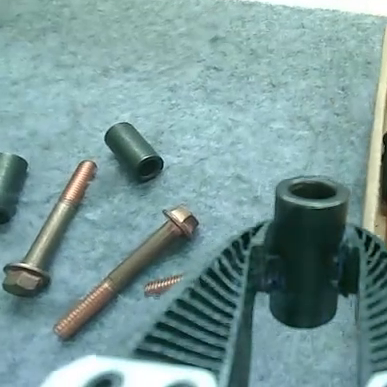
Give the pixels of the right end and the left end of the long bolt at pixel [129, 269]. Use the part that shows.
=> [190, 212] and [58, 335]
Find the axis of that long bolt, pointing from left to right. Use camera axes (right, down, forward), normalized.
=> (0.72, -0.68, 0.11)
